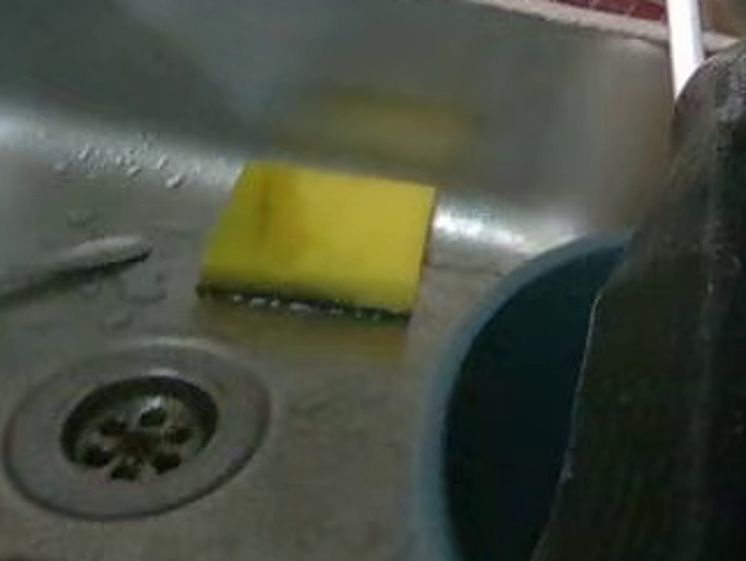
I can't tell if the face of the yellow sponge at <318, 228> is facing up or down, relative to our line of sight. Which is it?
up

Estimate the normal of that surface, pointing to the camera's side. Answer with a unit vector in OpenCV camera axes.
x=0.03, y=-0.59, z=-0.81

